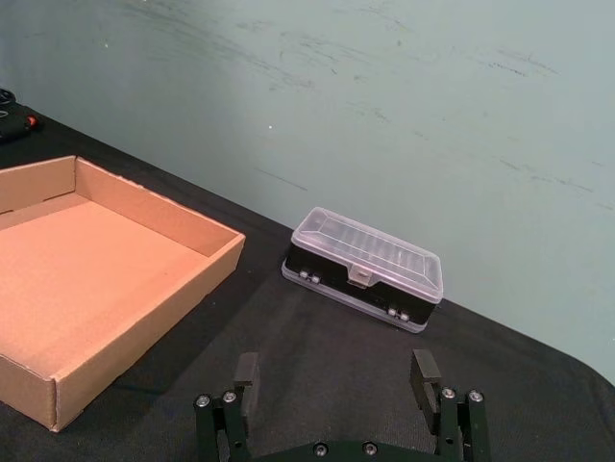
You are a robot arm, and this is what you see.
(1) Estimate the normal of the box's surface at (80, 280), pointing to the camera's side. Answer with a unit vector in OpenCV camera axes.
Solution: [0.31, -0.85, -0.43]
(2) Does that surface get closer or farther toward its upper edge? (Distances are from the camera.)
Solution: farther
